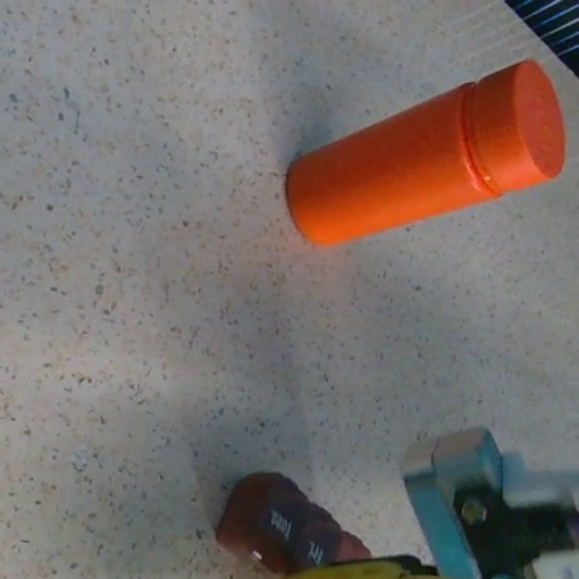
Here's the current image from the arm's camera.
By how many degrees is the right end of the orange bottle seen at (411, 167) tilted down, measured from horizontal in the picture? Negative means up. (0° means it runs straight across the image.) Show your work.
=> Ends: right (562, 114); left (289, 209)
Result: -19
